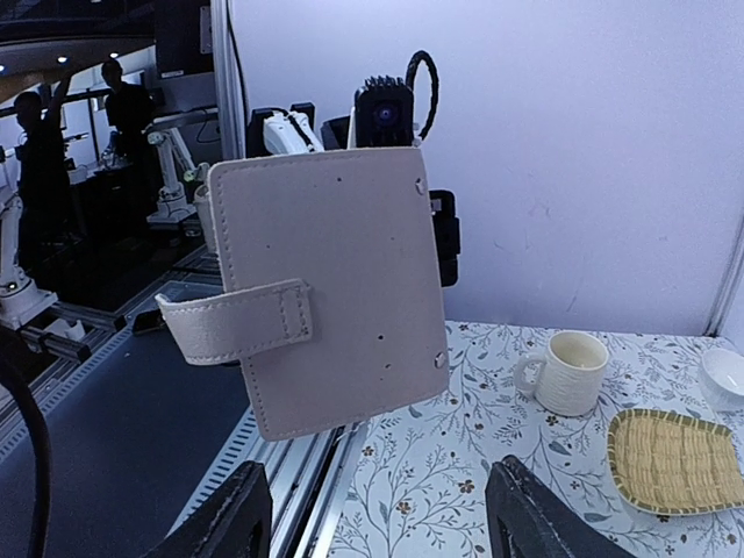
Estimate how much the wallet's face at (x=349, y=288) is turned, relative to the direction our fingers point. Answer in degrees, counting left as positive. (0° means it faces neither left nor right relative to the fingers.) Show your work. Normal (right, down, forward): [0.30, 0.03, -0.95]
Fingers: [0.00, -0.43, 0.90]
Result: -19
